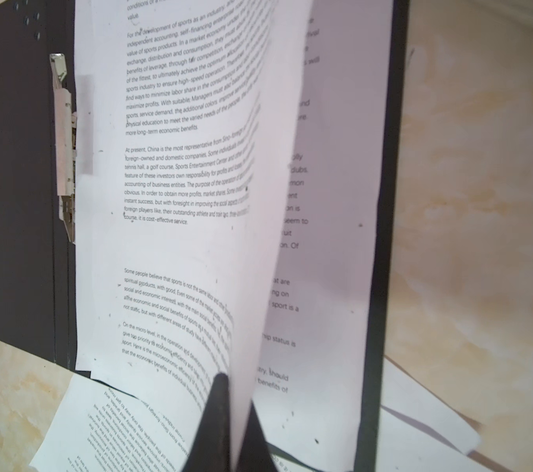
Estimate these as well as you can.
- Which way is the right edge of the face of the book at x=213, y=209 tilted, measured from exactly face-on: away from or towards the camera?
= Towards the camera.
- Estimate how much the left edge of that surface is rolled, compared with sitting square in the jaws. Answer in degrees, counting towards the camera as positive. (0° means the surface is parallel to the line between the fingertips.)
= -25
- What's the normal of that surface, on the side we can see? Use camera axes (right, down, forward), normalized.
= [-0.28, 0.06, -0.96]
